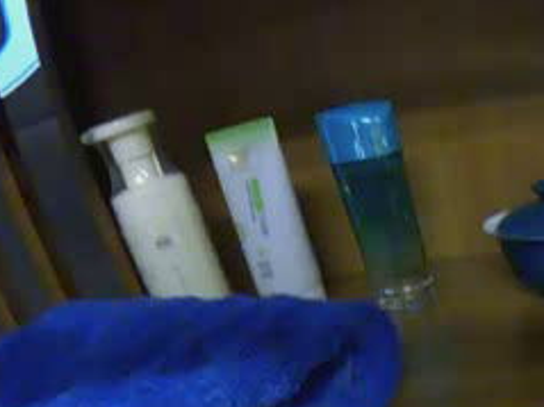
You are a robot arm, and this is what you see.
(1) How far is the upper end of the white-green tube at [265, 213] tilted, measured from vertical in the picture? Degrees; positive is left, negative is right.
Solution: 18
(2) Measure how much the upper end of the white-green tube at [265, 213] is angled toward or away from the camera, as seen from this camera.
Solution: Toward by 2 degrees
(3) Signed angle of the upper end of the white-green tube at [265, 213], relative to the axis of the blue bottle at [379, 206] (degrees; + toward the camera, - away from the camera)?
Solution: -10
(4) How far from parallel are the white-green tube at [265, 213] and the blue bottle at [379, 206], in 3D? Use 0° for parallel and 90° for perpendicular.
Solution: 10 degrees
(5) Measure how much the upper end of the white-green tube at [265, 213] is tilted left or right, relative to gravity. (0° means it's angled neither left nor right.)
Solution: Right by 4 degrees
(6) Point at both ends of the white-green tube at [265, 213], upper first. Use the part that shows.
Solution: [238, 123] and [295, 305]
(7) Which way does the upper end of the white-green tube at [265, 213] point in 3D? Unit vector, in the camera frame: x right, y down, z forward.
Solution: (-0.29, -0.96, -0.02)
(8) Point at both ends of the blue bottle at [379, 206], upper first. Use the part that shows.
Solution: [349, 102] and [410, 313]
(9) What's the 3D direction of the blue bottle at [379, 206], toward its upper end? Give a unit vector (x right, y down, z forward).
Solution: (-0.31, -0.93, -0.20)
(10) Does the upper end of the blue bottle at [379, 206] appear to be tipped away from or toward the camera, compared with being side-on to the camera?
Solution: Toward
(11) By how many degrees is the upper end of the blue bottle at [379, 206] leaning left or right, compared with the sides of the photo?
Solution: Left by 16 degrees
